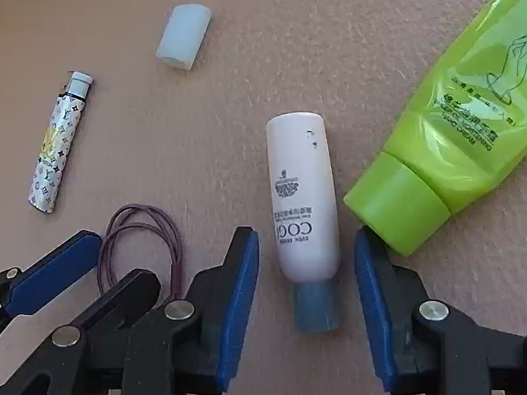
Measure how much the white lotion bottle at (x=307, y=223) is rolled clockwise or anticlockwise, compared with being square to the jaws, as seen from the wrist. anticlockwise by 6°
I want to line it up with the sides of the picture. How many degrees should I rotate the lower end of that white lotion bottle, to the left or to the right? turn it left by 6°
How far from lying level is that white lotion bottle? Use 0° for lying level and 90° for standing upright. 7°
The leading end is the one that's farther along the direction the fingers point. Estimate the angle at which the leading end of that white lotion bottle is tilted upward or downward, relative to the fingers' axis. up by 66°
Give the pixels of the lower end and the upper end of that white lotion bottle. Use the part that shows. (x=319, y=334) and (x=296, y=111)
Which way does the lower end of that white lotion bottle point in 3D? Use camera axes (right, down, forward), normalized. (0.09, 1.00, -0.03)
